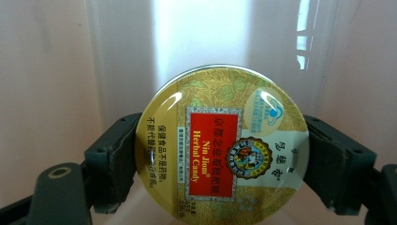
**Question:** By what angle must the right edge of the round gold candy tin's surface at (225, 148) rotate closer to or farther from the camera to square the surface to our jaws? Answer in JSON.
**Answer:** {"turn": "farther", "degrees": 2}

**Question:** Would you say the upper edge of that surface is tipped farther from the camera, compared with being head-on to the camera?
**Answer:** No.

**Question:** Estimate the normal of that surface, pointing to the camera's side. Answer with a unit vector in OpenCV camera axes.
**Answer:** x=-0.02, y=0.20, z=-0.98

